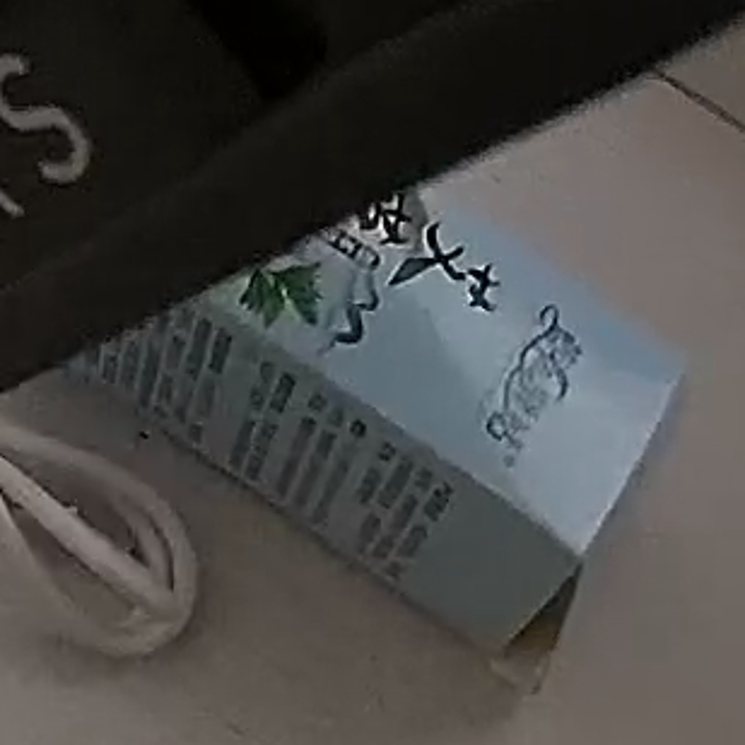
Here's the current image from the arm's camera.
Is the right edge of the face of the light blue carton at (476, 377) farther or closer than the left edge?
Farther
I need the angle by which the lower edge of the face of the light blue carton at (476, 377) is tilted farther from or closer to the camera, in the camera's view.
29 degrees closer
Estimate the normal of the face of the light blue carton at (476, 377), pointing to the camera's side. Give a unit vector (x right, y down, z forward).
x=0.27, y=-0.46, z=-0.85
